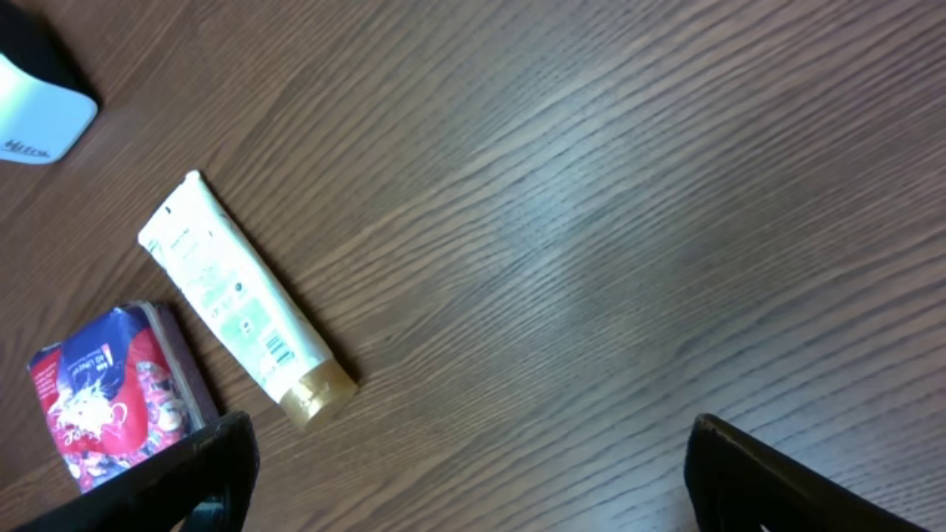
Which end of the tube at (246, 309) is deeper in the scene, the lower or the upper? upper
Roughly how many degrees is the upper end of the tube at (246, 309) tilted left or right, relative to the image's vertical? 39° left
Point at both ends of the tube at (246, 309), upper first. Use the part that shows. (153, 192) and (332, 415)
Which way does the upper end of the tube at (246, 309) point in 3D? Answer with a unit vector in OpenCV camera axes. (-0.69, -0.67, 0.26)
